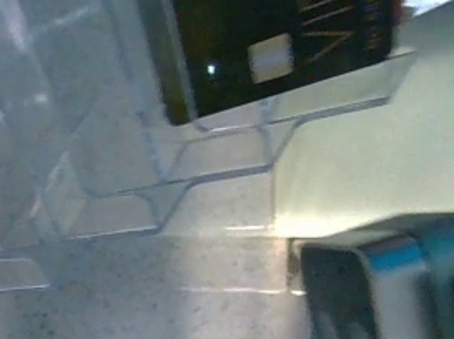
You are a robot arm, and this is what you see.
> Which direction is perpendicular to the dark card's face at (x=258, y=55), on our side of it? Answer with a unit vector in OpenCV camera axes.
(0.15, 0.54, -0.83)
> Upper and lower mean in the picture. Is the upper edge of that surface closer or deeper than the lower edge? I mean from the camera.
closer
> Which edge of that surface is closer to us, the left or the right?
the left edge
